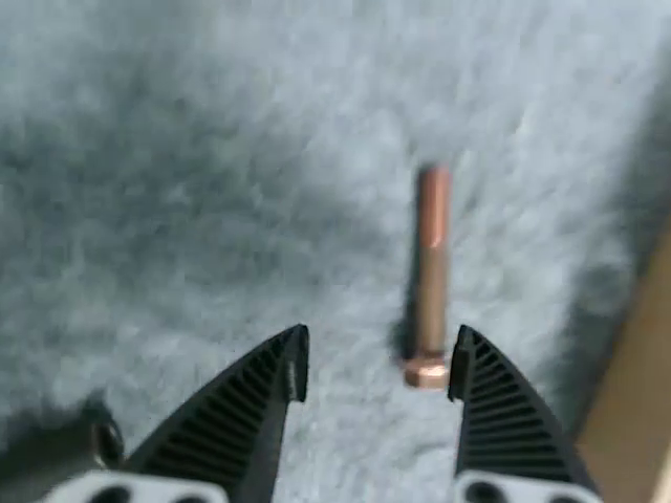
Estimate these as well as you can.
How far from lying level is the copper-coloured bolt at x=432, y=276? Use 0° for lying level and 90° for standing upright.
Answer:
5°
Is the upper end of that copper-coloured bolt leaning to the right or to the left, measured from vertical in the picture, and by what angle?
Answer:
To the right by 2°
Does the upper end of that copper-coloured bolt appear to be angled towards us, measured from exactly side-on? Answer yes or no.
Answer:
No
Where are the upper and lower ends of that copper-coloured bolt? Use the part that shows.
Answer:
x=436, y=167 and x=427, y=388
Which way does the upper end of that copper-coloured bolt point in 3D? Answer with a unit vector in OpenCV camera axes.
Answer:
[0.08, -0.98, 0.17]
